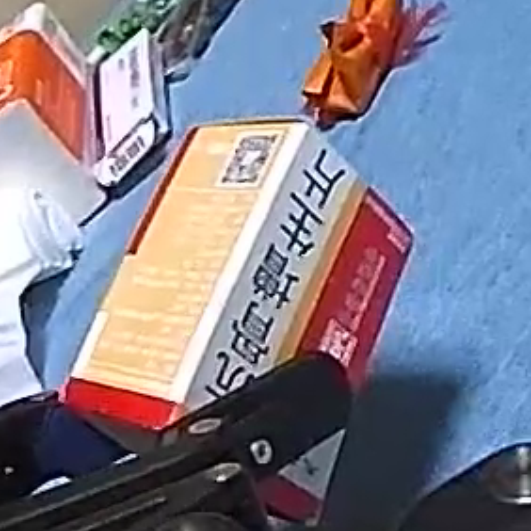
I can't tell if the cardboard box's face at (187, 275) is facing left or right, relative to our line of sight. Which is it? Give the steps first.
Normal (right, down, forward): [-0.62, -0.54, -0.57]
Result: left
